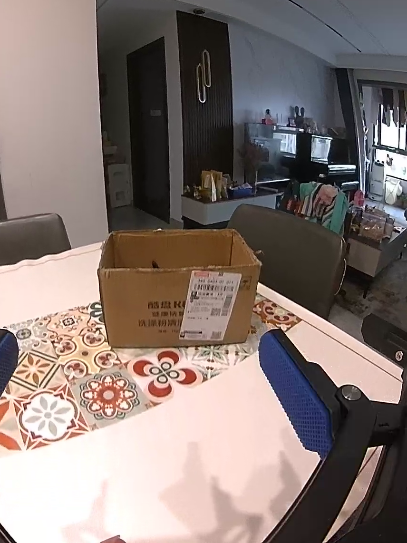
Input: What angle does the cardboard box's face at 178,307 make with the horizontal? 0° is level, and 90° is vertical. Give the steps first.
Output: Normal (right, down, forward): (0.16, 0.49, -0.85)
Up: (0.05, -0.88, -0.47)
Result: 89°
